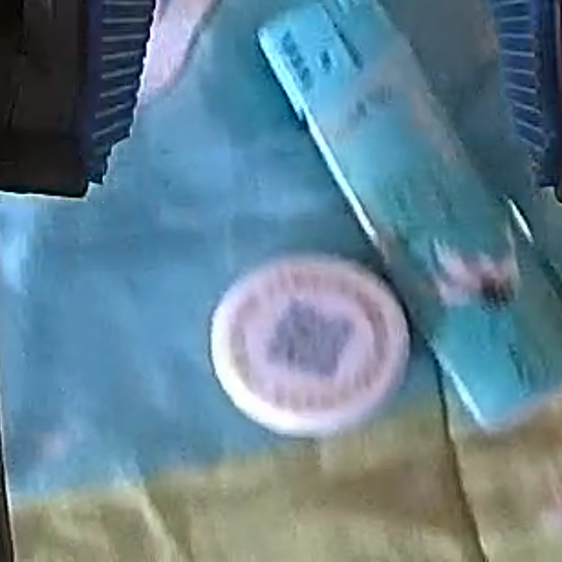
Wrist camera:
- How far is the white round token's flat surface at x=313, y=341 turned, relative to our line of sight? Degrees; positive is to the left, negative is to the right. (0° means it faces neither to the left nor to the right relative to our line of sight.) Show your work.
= Normal (right, down, forward): [0.02, -0.10, -0.99]
Result: -3
